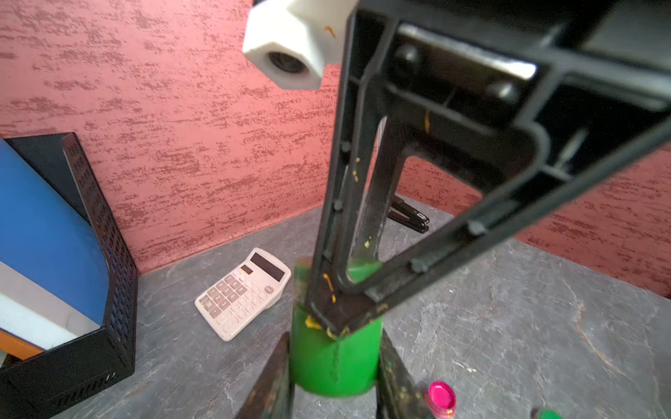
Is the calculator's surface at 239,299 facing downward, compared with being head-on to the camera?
No
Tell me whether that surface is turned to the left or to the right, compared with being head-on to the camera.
Left
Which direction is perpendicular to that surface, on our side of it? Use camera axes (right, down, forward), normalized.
x=-0.11, y=-0.82, z=-0.56
